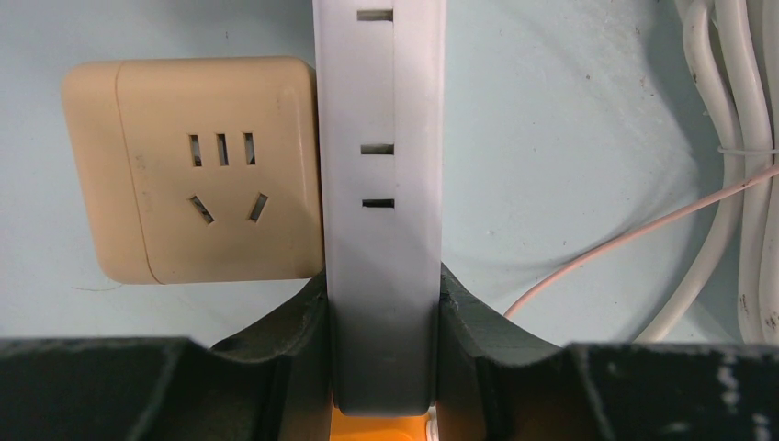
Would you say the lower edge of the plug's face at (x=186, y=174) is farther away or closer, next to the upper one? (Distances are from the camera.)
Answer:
Farther away
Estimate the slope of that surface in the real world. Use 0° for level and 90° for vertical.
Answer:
14 degrees
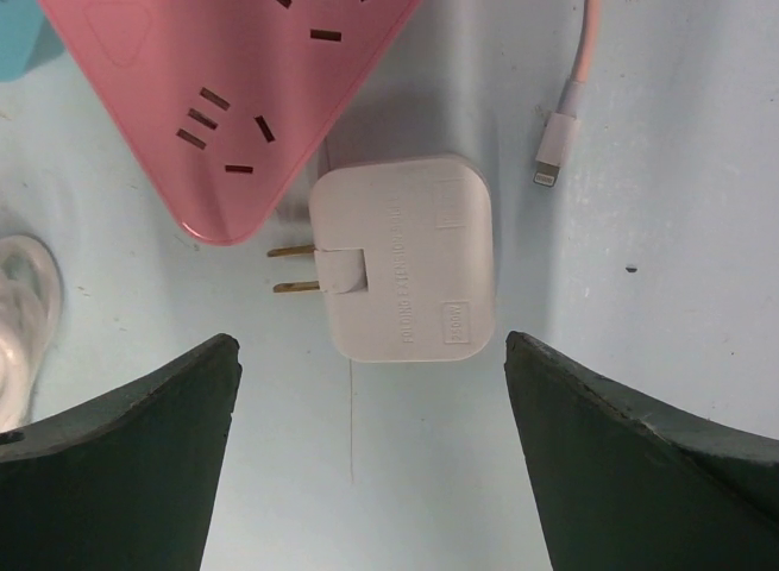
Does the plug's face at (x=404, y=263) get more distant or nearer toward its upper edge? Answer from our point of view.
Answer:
Nearer
